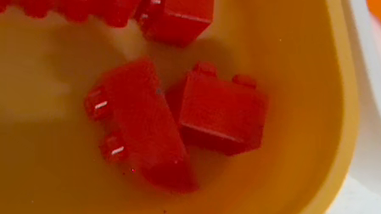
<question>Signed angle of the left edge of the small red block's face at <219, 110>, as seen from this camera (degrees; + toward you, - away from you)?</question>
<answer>19</answer>
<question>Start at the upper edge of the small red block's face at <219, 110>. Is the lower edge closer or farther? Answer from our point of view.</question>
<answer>Closer</answer>
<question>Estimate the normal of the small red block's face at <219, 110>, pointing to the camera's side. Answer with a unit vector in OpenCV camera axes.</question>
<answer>[0.27, -0.16, -0.95]</answer>
